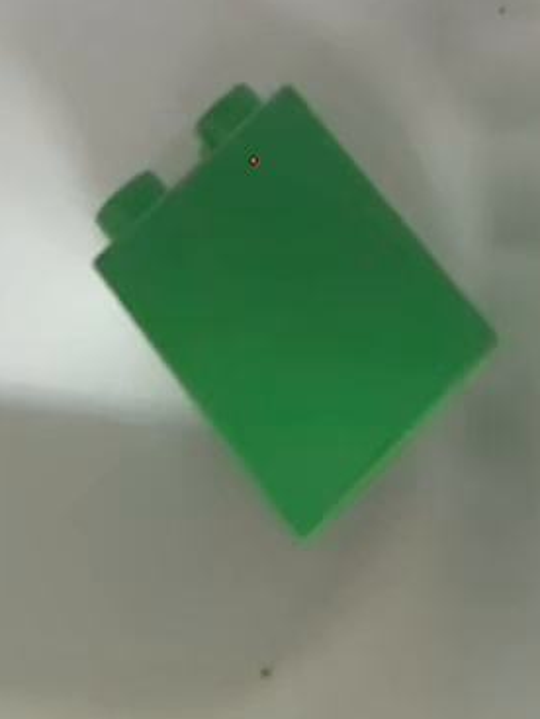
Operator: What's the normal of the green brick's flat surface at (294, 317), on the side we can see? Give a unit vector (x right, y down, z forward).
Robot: x=0.13, y=0.12, z=-0.99
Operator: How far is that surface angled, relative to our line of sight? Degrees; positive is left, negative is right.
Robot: -8
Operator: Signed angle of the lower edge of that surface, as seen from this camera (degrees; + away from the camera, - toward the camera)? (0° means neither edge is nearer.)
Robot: 5
